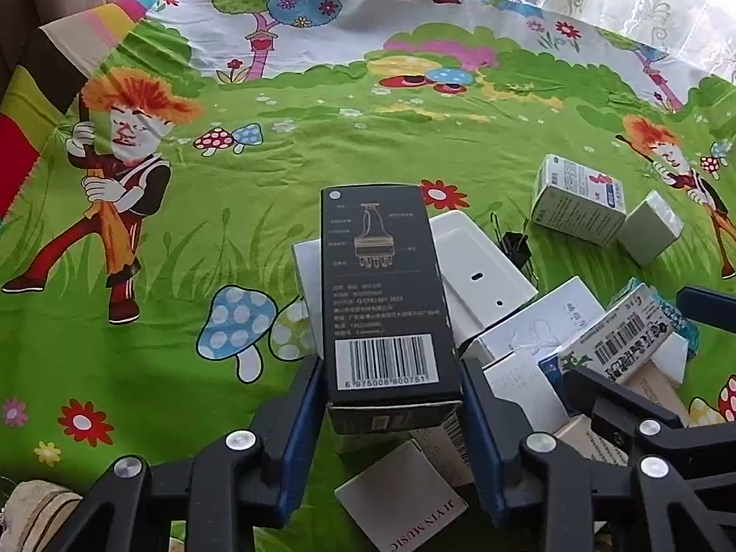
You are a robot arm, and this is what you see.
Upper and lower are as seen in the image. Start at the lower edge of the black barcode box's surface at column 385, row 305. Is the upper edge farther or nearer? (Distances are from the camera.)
Farther
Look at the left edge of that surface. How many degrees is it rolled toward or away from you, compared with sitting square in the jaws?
0°
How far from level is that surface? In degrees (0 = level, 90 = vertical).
5°
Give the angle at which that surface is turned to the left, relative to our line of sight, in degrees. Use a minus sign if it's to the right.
0
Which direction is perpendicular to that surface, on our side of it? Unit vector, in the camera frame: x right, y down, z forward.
x=-0.03, y=-0.57, z=-0.82
